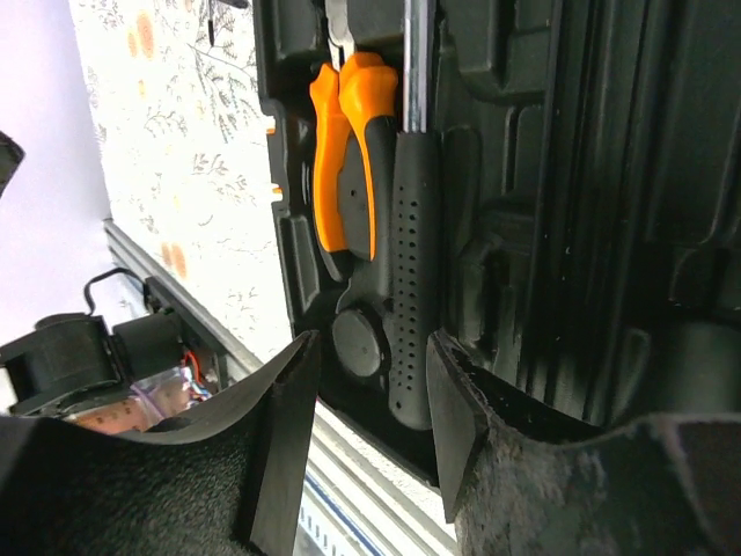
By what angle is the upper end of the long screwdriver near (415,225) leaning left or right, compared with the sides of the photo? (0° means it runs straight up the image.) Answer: 1 degree right.
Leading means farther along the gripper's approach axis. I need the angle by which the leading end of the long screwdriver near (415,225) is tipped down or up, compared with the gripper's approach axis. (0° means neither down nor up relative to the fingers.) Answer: 61 degrees up.
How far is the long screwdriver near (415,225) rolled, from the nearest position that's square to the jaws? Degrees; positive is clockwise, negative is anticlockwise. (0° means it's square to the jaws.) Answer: 0
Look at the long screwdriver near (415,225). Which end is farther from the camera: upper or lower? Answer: The lower end.
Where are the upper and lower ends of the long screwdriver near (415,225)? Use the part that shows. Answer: (420,0) and (411,428)
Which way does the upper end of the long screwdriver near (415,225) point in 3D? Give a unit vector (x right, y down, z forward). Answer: x=-0.01, y=-0.94, z=-0.34
